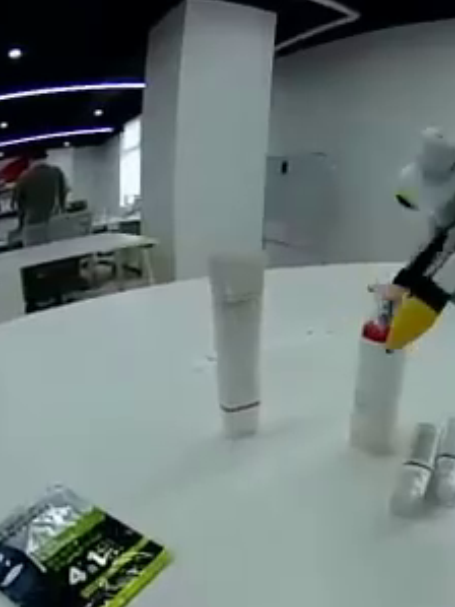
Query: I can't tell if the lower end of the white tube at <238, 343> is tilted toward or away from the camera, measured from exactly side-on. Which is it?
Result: Away
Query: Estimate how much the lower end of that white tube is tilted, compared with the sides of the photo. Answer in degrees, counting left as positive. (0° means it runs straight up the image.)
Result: -1
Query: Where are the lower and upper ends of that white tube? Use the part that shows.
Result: <240, 434> and <237, 253>
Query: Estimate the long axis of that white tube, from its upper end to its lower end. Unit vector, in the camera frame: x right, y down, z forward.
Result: x=0.02, y=0.98, z=0.21
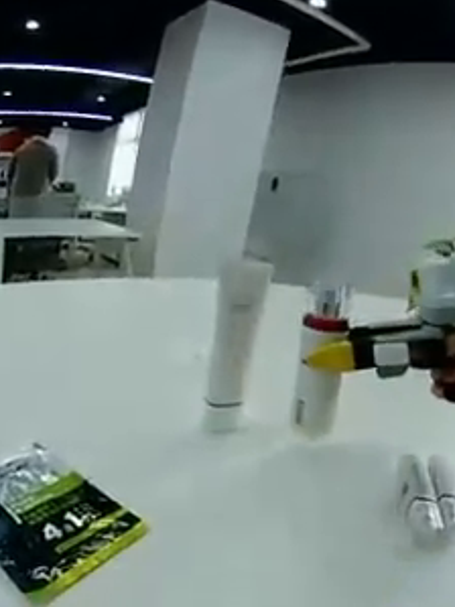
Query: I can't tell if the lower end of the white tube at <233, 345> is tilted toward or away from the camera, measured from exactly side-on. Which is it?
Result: Away
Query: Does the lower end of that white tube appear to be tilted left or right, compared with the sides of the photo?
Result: Left
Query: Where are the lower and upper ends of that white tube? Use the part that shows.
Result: <217, 431> and <250, 260>
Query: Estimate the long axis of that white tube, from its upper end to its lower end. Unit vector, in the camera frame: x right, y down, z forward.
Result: x=-0.18, y=0.97, z=0.16
